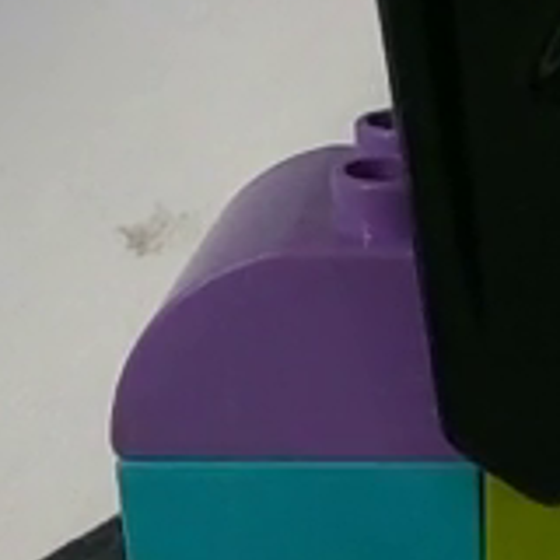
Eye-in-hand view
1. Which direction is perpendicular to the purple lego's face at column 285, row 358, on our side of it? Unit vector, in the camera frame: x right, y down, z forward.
x=-0.21, y=0.19, z=-0.96
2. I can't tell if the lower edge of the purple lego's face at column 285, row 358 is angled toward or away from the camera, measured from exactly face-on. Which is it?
away from the camera
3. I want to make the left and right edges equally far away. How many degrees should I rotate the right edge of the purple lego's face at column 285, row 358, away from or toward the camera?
turn it 12 degrees away from the camera
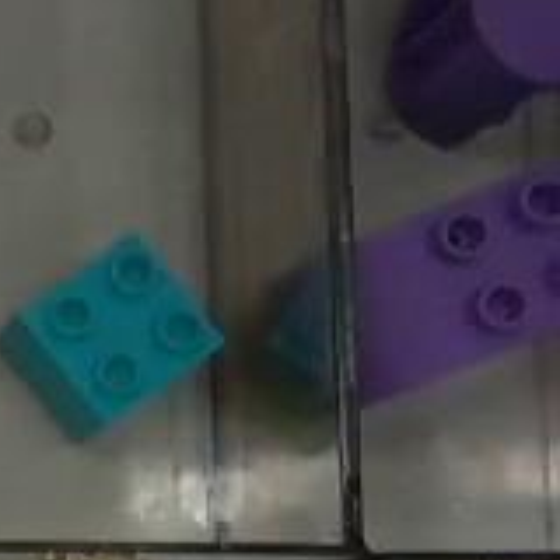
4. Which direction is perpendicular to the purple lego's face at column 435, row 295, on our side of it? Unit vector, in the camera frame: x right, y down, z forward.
x=0.37, y=-0.16, z=-0.91
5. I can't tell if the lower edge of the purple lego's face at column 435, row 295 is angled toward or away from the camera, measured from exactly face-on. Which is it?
toward the camera
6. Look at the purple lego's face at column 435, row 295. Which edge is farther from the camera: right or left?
the right edge
